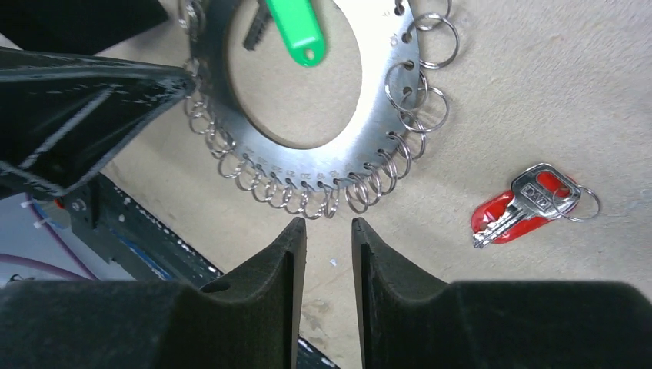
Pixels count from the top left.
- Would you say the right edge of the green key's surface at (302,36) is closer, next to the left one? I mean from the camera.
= yes
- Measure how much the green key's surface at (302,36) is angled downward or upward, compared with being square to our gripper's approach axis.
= up by 8 degrees
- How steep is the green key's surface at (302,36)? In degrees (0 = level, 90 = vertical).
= 15 degrees
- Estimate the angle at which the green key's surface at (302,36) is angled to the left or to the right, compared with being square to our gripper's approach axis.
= left by 24 degrees
